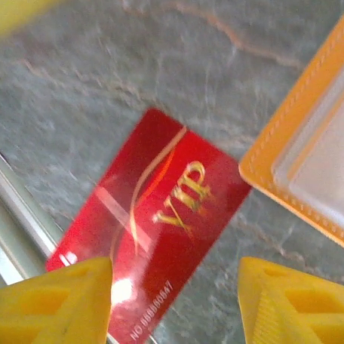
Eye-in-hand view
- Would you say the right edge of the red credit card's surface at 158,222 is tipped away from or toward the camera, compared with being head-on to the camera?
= Toward
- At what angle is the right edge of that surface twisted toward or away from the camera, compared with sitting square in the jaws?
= 16 degrees toward
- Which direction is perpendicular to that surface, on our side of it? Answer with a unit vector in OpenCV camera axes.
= (-0.28, -0.08, -0.95)
